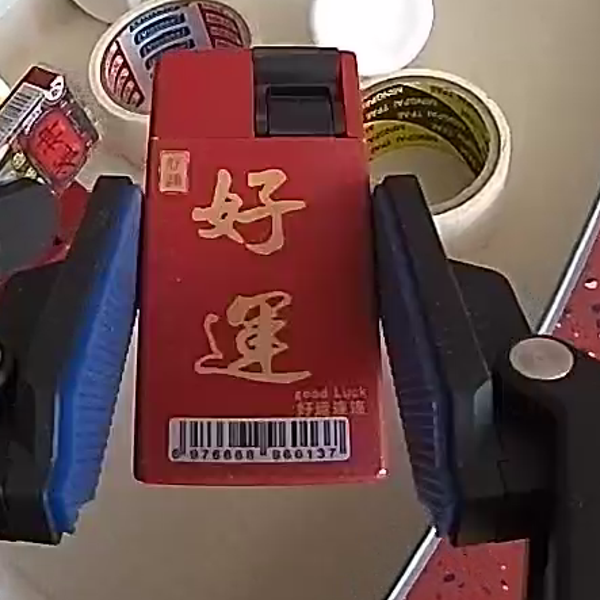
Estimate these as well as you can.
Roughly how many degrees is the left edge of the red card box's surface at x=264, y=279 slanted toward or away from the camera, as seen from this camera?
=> Toward the camera by 1°
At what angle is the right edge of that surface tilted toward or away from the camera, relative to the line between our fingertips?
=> 0°
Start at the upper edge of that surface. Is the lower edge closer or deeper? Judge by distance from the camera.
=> Closer
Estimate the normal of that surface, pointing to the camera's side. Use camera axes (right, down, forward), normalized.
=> [0.05, -0.27, -0.96]
